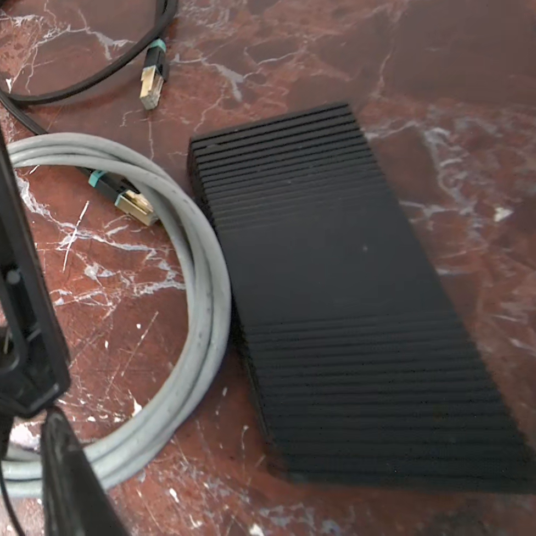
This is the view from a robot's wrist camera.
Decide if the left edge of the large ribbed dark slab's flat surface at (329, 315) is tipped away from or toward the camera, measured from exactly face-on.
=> toward
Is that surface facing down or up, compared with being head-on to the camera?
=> up
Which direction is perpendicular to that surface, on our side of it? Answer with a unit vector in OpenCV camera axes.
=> x=0.19, y=-0.31, z=-0.93
